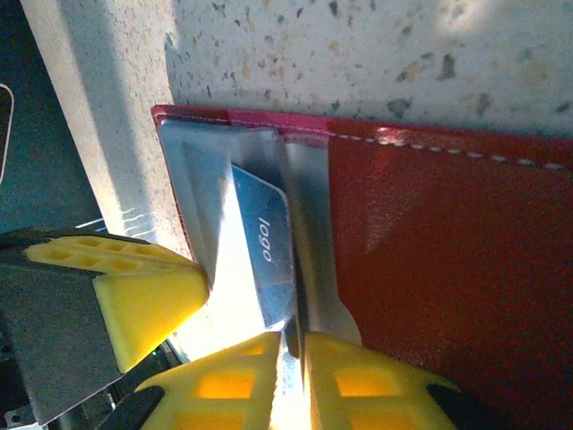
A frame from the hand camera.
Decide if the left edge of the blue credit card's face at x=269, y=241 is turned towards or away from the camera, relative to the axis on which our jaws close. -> Away from the camera
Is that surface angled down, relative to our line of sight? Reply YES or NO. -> YES
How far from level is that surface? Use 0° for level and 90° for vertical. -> 4 degrees
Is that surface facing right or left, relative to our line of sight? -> Left
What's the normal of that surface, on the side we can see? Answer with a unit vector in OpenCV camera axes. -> x=-0.76, y=0.35, z=-0.56
